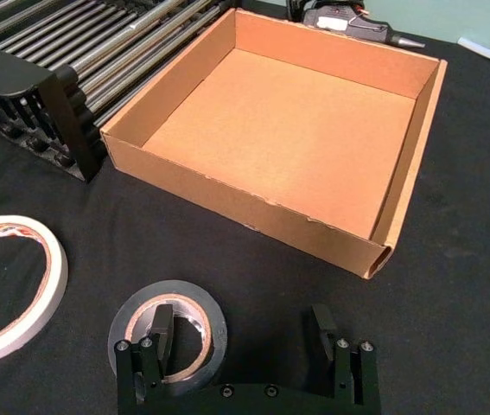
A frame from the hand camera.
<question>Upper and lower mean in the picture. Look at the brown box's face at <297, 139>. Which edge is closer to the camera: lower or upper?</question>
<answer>lower</answer>
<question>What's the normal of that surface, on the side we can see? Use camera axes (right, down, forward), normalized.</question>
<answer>(0.02, -0.58, -0.81)</answer>
